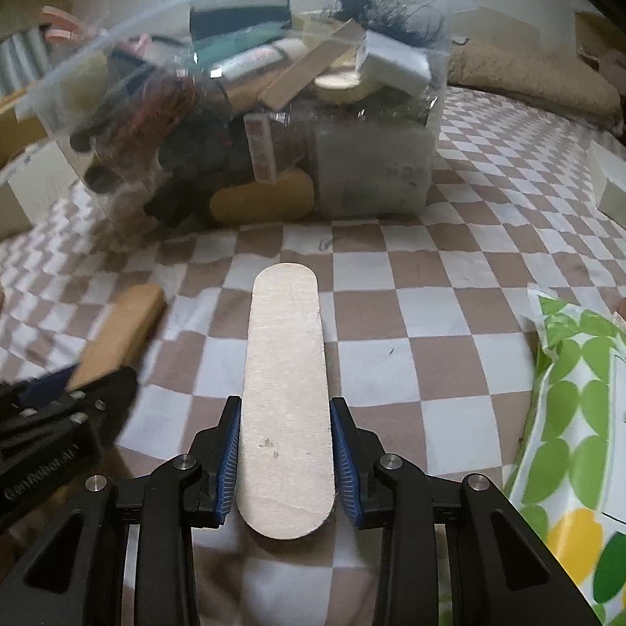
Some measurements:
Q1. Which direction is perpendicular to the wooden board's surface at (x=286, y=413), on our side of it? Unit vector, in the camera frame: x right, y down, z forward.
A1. x=-0.03, y=-0.65, z=-0.76

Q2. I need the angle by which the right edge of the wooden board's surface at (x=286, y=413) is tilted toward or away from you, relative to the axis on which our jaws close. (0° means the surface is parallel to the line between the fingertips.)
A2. 6° toward

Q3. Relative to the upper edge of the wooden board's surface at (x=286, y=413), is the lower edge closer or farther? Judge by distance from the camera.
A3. closer

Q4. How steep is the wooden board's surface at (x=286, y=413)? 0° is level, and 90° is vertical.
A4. 4°

